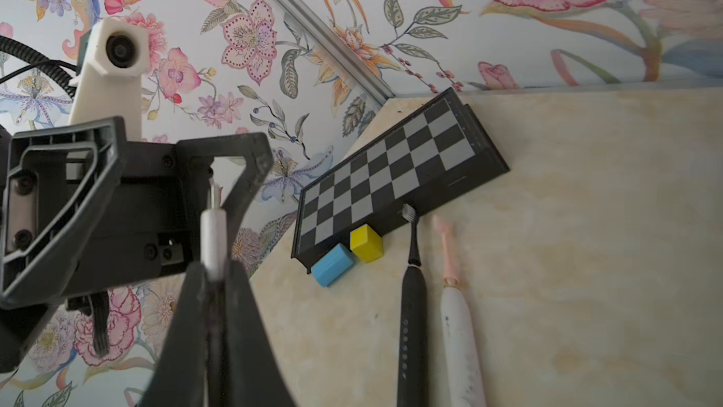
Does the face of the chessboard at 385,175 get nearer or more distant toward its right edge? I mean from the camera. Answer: nearer
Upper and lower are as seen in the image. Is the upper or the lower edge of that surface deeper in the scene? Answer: upper
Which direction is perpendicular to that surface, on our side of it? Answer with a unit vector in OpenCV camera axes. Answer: [-0.63, -0.59, -0.51]
